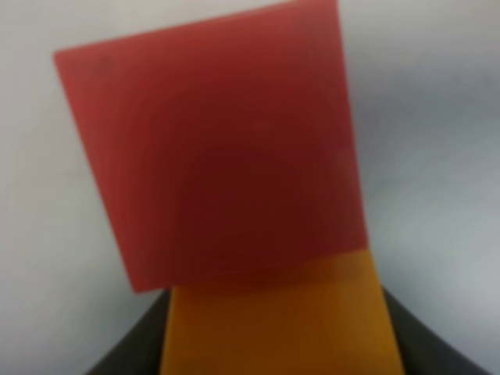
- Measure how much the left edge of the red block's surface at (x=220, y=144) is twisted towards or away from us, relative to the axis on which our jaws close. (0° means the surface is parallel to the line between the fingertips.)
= Towards us by 1°.
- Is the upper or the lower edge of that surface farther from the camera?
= The lower edge.
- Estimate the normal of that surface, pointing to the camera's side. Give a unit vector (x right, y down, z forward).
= [0.02, 0.35, -0.94]
